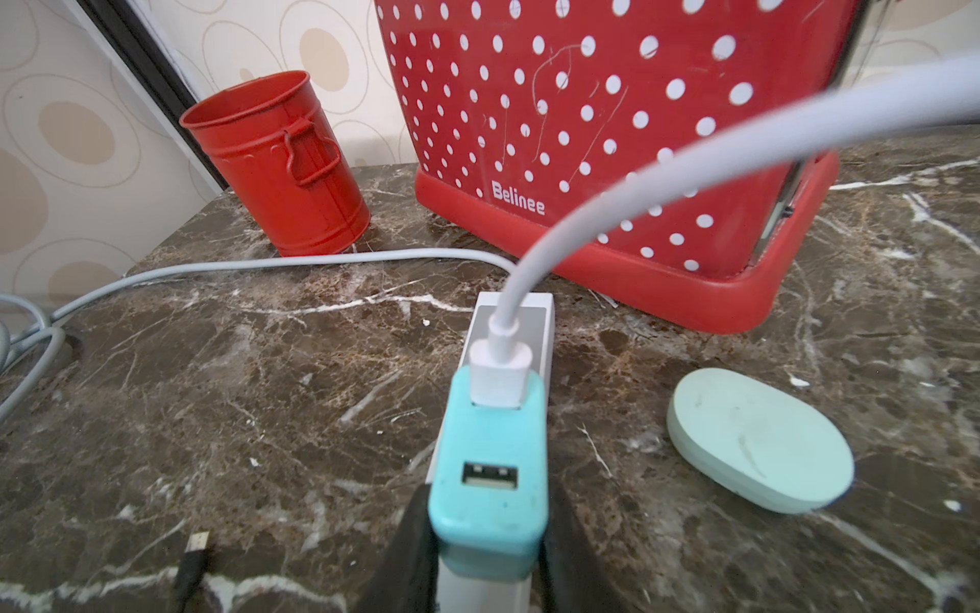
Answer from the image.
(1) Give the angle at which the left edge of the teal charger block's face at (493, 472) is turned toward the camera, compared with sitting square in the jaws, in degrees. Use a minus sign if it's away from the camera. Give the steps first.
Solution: Normal (right, down, forward): x=-0.03, y=-0.64, z=-0.77
Line between the fingertips: x=1.00, y=0.01, z=0.00
Result: -2
